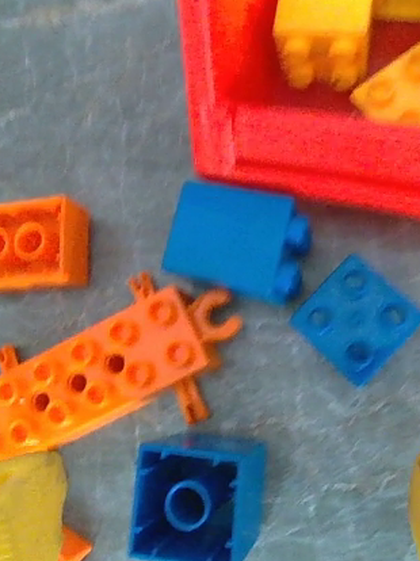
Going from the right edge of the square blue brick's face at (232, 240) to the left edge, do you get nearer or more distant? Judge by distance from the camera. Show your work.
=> Normal (right, down, forward): (-0.27, -0.18, -0.94)
Result: more distant
